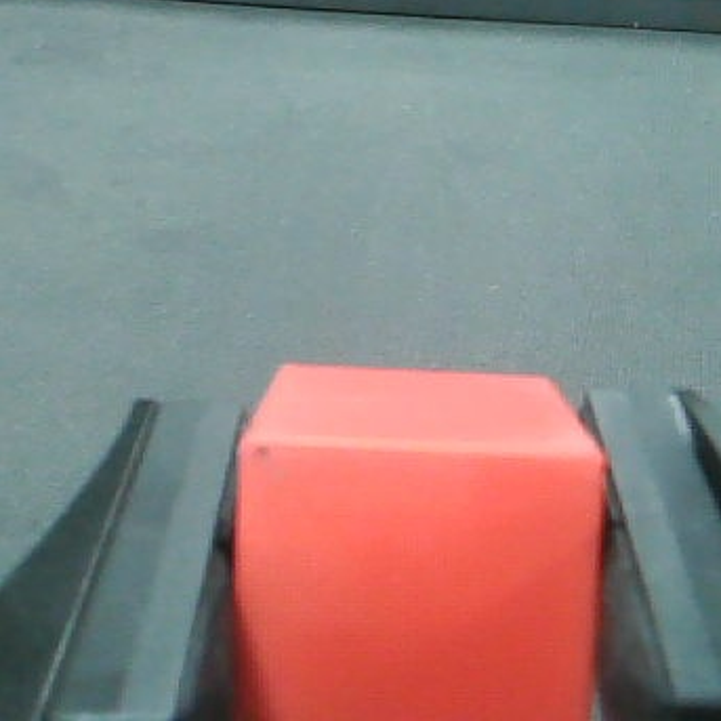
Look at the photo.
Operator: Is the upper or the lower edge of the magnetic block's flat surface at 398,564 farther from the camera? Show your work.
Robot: Normal (right, down, forward): x=-0.06, y=0.24, z=-0.97
Result: The lower edge
